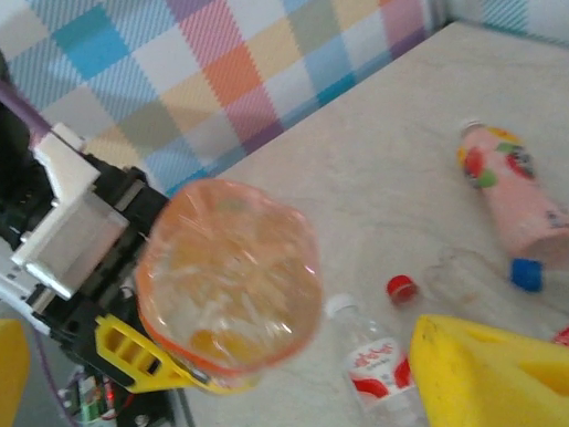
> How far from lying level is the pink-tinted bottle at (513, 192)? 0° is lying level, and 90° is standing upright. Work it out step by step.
Ends: upper (475, 122); lower (555, 270)
Axis, lower to upper (right, down, forward): x=-0.05, y=-0.79, z=0.62
Up: x=-0.33, y=-0.64, z=-0.70
Result: 5°.
